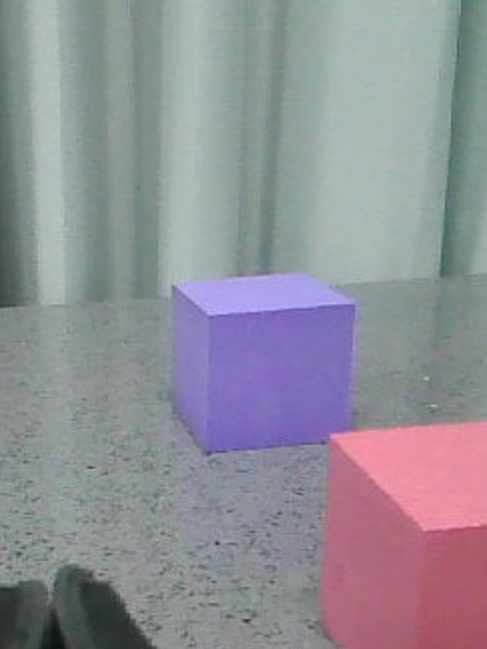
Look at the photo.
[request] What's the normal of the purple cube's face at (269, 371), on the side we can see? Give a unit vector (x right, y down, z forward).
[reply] (0.30, 0.27, -0.91)
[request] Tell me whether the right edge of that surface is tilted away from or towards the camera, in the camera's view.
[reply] Away from the camera.
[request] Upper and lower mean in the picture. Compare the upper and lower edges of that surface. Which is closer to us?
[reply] The upper edge.
